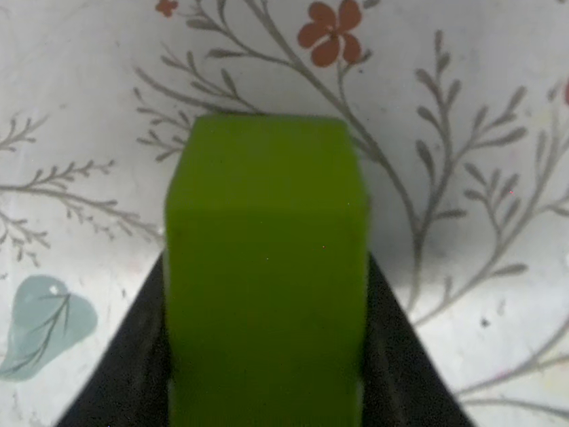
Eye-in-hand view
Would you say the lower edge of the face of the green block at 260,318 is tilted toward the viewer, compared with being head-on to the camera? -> No.
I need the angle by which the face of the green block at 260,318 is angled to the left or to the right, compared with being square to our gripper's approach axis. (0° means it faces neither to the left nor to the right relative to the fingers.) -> 2° to the left.
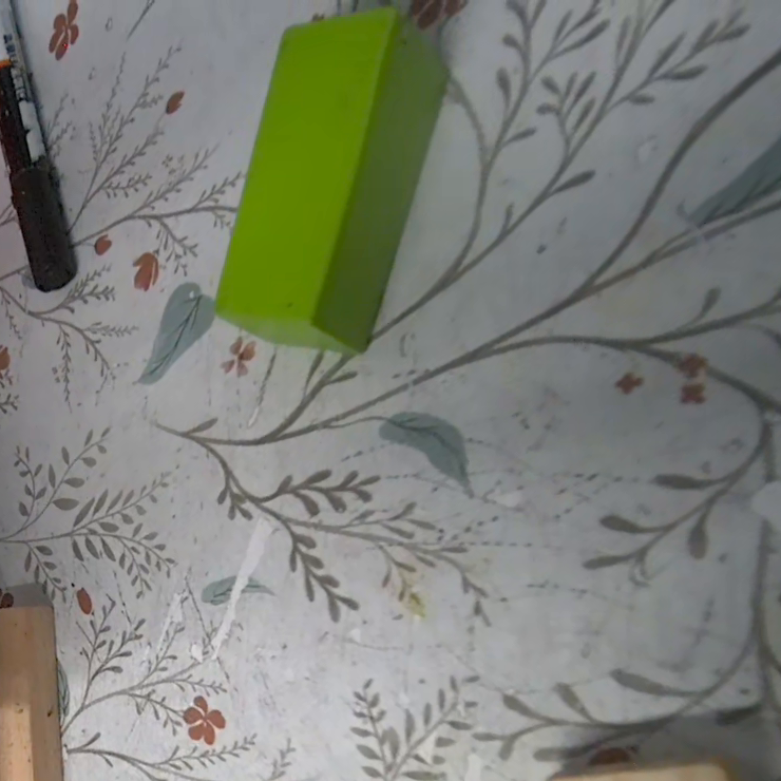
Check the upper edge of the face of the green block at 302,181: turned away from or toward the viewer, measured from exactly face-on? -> Away from the viewer.
